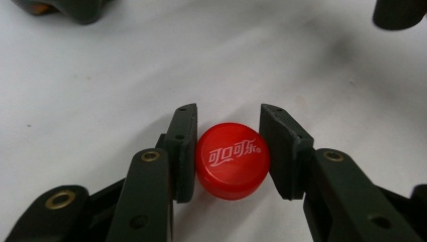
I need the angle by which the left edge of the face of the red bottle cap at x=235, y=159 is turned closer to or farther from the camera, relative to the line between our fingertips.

closer by 6°

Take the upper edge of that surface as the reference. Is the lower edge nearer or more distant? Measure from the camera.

nearer

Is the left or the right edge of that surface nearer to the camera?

left

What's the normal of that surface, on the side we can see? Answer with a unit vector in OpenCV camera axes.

x=0.10, y=-0.48, z=-0.87

